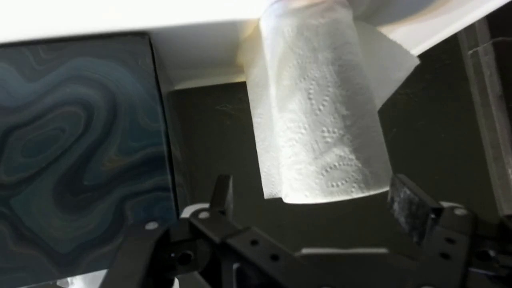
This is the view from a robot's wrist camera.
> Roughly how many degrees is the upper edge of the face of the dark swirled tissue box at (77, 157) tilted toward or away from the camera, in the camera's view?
Away from the camera by 6 degrees.
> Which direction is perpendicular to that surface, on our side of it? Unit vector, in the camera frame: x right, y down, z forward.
x=0.11, y=-0.14, z=-0.98
